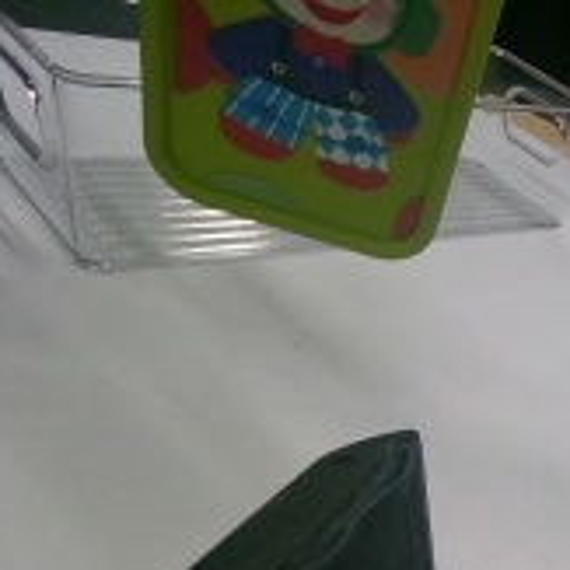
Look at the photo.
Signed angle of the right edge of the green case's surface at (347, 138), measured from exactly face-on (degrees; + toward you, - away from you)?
15
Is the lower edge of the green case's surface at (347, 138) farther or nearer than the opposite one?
Farther.
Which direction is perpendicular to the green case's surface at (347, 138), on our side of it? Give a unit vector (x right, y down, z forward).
(-0.28, 0.56, -0.78)
